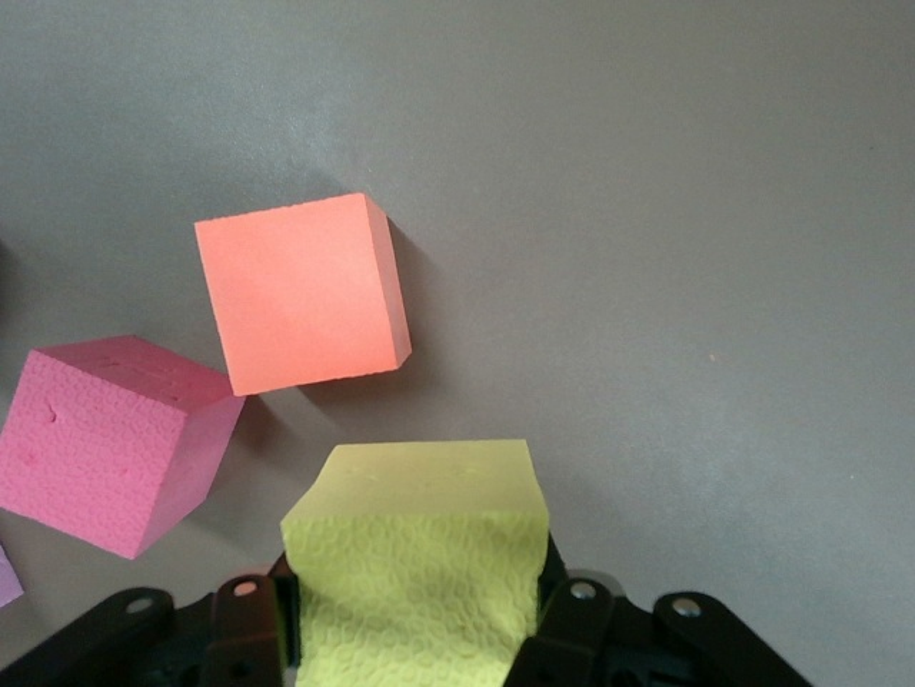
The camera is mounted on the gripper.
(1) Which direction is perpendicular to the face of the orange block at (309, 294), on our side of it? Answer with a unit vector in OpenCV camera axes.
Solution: (0.00, 0.09, -1.00)
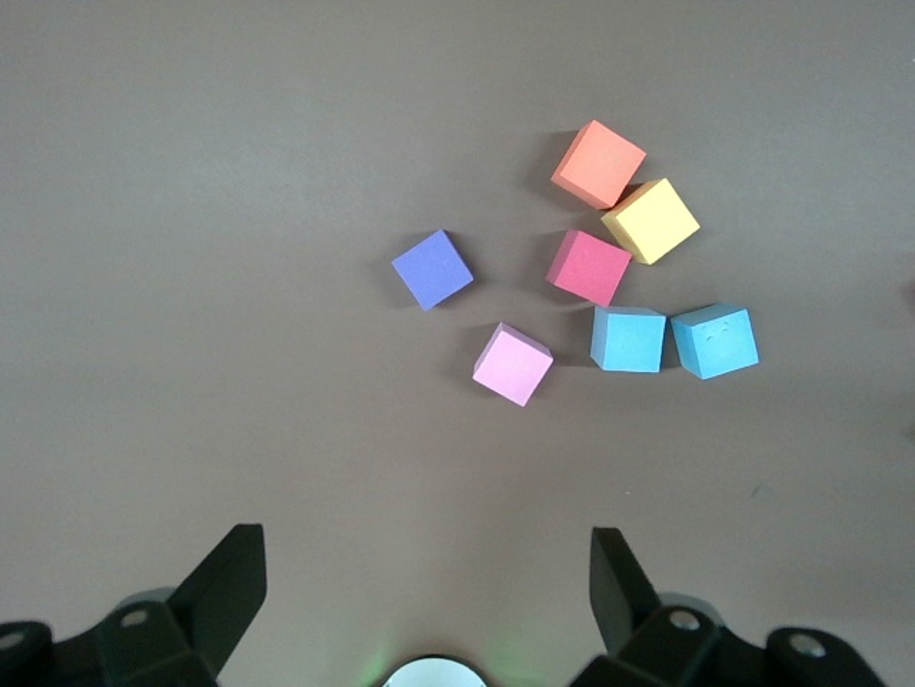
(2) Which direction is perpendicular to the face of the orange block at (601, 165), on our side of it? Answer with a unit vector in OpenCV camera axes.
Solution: (-0.01, 0.21, -0.98)
